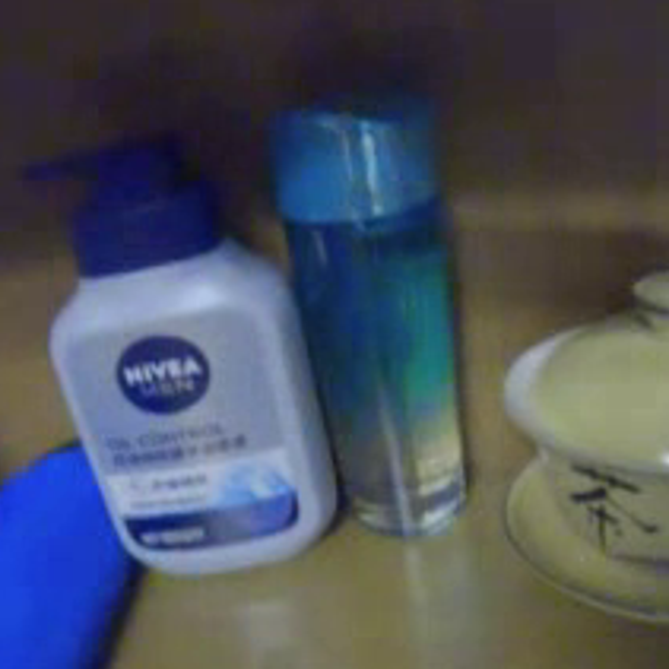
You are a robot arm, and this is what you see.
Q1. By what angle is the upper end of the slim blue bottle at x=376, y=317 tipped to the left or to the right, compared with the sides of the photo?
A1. 8 degrees left

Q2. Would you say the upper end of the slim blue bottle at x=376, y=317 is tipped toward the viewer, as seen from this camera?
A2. yes

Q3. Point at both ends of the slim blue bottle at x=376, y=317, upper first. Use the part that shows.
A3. x=350, y=103 and x=409, y=536

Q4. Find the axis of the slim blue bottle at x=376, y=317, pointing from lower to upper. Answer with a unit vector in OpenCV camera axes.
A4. [-0.15, -0.89, -0.43]

